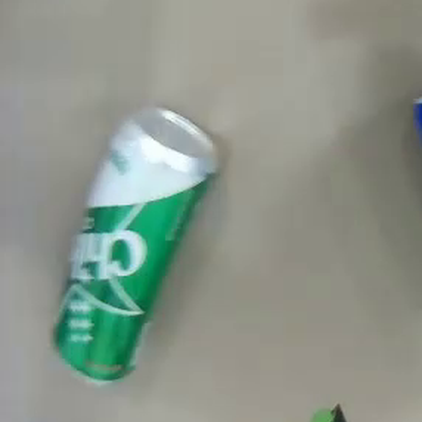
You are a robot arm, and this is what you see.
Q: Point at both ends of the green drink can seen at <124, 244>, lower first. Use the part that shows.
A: <90, 380> and <172, 112>
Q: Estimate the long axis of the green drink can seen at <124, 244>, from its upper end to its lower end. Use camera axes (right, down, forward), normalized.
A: (-0.37, 0.86, 0.36)
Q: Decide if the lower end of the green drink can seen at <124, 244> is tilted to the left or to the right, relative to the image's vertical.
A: Left
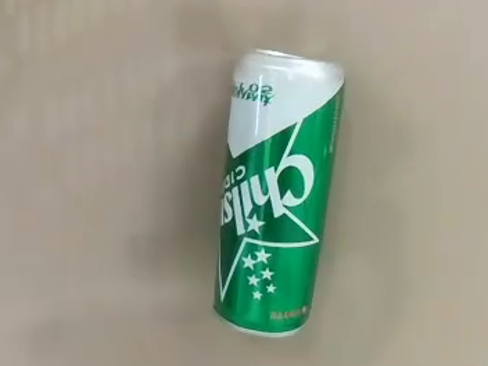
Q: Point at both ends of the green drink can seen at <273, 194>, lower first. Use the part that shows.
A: <255, 334> and <291, 54>
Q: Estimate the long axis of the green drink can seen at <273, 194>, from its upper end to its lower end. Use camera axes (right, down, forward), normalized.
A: (-0.10, 0.96, 0.27)
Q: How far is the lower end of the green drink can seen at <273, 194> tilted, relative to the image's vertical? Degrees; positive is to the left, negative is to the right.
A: 7
